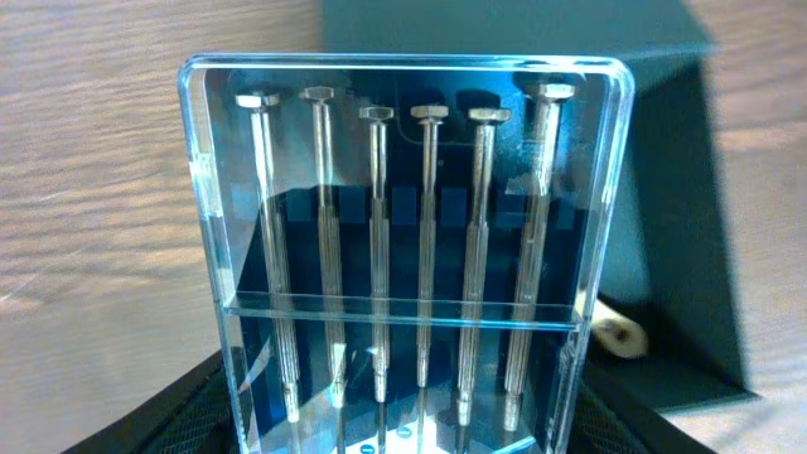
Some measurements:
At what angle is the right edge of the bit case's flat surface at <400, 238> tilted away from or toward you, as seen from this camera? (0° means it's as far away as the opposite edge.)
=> Toward by 4 degrees
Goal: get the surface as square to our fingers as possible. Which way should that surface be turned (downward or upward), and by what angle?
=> Turn it down by 11 degrees
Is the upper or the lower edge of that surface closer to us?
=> Upper
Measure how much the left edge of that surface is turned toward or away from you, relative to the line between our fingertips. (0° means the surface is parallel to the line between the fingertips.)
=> Away by 3 degrees
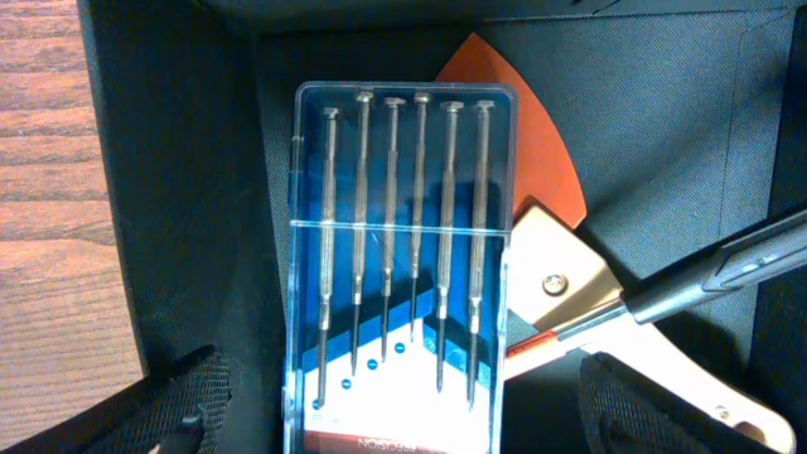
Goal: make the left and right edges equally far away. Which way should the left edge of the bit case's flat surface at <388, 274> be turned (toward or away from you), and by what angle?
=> Turn it toward me by 3 degrees
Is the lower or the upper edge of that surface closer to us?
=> Upper
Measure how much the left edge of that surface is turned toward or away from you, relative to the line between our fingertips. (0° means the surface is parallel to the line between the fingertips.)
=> Away by 1 degree
